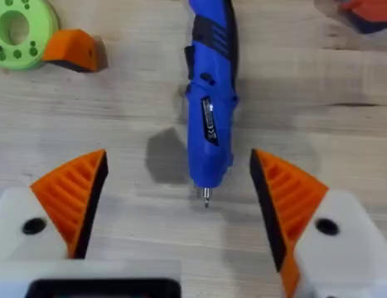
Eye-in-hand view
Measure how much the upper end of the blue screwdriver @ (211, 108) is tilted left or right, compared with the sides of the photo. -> right by 2 degrees
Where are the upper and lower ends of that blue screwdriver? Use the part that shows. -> (215, 0) and (207, 207)
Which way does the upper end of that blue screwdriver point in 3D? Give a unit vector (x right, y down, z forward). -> x=0.04, y=-1.00, z=-0.09
